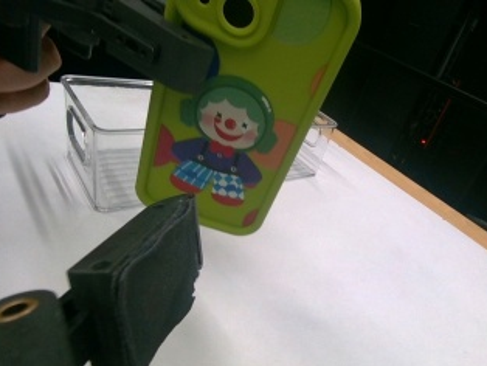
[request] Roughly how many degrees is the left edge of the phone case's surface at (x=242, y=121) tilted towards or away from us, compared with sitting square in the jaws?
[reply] 0 degrees.
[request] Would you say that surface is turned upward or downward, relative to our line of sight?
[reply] Down.
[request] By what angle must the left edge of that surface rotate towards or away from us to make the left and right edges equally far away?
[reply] Turn it towards us by 12 degrees.
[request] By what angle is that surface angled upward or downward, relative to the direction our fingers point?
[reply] Down by 18 degrees.
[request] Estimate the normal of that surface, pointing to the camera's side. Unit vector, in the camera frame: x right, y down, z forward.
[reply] x=-0.17, y=0.57, z=-0.80
